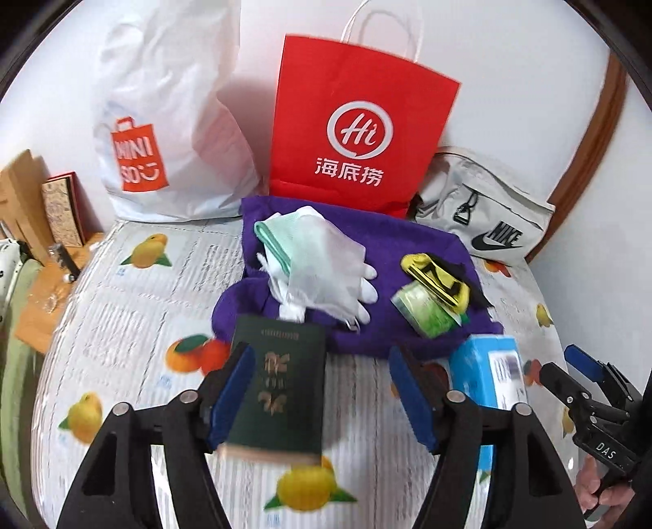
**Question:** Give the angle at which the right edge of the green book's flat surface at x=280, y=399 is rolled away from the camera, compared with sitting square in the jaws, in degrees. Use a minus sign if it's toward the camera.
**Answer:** 11

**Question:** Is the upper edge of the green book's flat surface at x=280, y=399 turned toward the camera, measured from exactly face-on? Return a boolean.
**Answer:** False

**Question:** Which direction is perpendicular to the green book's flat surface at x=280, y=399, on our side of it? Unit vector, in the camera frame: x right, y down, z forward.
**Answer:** [0.21, -0.63, -0.74]

